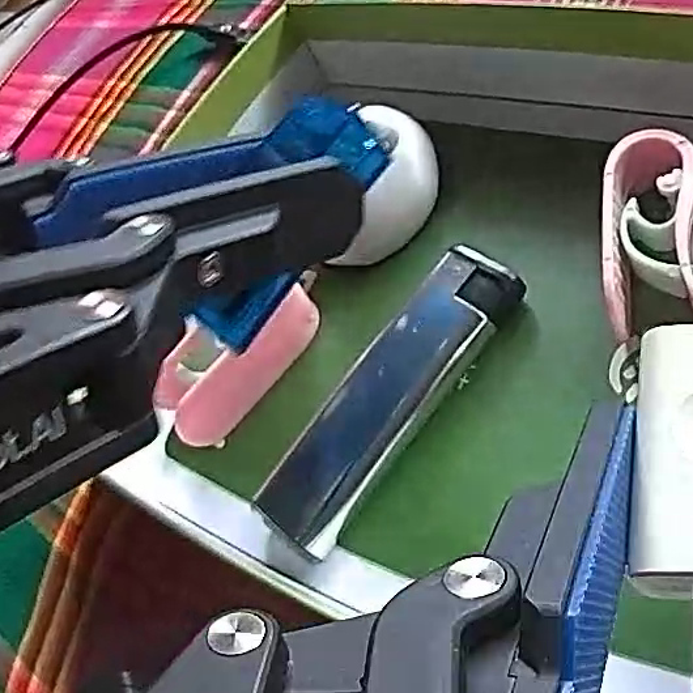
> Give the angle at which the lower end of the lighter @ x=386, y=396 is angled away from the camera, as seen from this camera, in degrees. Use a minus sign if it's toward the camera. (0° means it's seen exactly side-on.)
-4
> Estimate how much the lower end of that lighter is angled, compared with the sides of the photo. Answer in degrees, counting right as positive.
-38
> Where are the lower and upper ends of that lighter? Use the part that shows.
x=282, y=536 and x=496, y=257
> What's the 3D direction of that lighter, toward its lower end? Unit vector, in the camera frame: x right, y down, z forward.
(-0.64, 0.76, -0.09)
